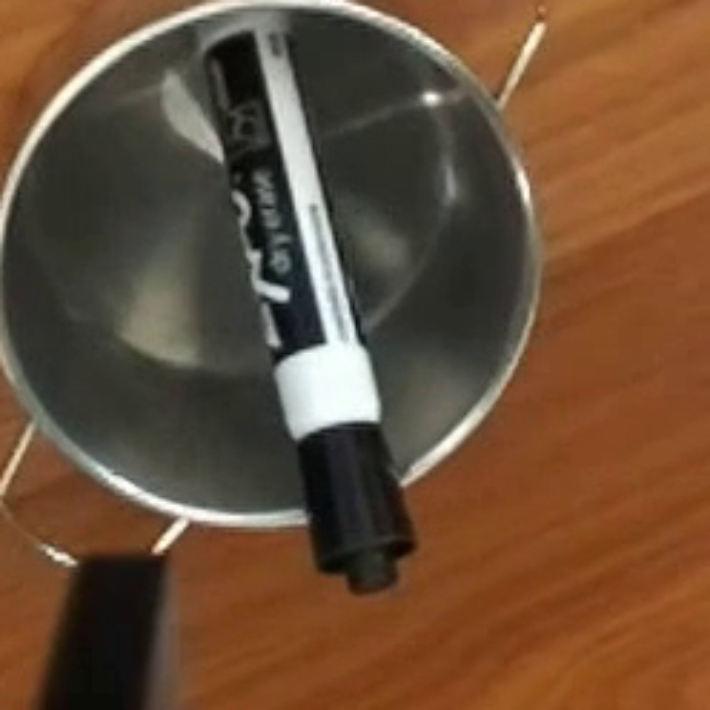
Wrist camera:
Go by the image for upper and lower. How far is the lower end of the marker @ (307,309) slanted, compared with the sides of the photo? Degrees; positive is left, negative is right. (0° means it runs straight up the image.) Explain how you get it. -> Ends: lower (378,591); upper (235,24)
Result: -14
